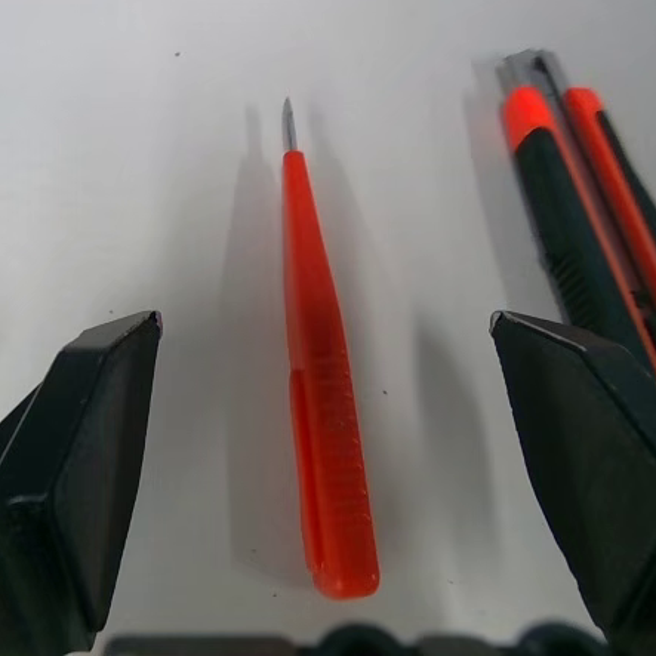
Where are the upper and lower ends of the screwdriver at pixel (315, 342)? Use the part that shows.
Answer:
(286, 99) and (345, 598)
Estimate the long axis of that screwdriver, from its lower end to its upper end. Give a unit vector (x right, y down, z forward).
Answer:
(-0.12, -0.90, 0.42)
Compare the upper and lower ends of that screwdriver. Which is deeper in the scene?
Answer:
upper
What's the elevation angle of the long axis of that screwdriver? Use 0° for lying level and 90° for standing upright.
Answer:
3 deg
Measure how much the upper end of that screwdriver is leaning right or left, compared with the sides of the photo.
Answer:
7 deg left
